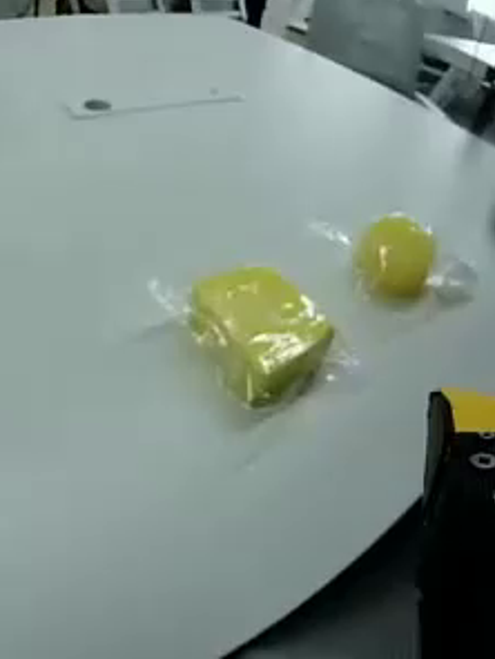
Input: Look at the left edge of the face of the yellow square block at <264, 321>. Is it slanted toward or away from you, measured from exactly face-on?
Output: toward
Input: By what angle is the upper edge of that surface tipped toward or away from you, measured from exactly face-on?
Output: away by 41 deg
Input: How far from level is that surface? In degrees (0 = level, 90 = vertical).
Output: 2 deg
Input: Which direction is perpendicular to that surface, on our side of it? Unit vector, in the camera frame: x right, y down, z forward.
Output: [0.23, -0.62, -0.75]
